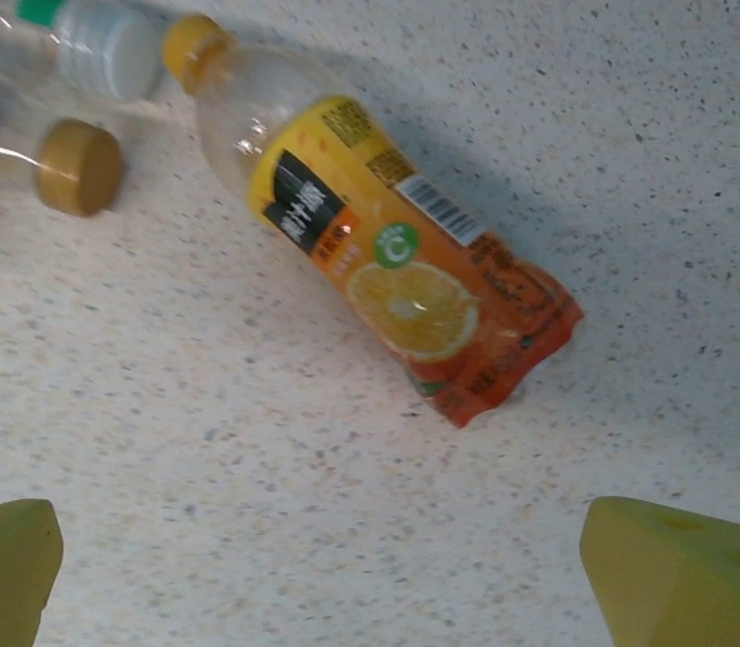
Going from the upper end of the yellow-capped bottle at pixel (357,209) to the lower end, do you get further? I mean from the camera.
no

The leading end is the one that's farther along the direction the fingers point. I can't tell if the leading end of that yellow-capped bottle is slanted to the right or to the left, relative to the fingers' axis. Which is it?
to the left

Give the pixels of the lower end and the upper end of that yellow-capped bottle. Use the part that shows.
(525,382) and (174,23)

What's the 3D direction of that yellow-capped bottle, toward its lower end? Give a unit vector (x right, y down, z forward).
(0.66, 0.73, -0.17)

